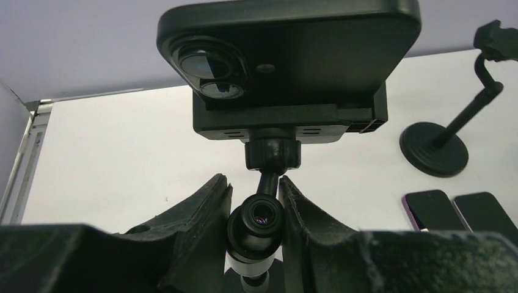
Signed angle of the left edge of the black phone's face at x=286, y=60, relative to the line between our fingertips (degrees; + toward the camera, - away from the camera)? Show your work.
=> Normal (right, down, forward): [-0.02, 0.94, -0.35]
Line between the fingertips: [1.00, 0.00, -0.03]
Result: 0
